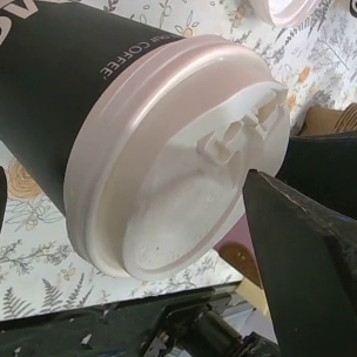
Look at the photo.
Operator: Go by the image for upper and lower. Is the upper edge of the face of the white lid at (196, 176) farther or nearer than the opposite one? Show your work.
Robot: Normal (right, down, forward): [0.69, 0.52, -0.51]
Result: Nearer
